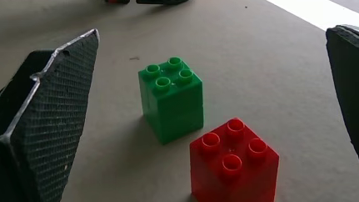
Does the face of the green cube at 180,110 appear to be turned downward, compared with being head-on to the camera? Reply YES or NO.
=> YES
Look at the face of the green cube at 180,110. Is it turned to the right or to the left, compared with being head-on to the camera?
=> right
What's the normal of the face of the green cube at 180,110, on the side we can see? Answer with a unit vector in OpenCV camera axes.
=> [0.47, 0.52, -0.71]
